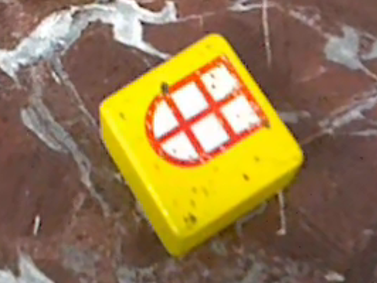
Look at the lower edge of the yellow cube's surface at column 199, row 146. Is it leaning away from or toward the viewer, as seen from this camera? Toward.
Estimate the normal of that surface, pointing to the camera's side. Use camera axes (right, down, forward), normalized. x=0.07, y=-0.27, z=-0.96
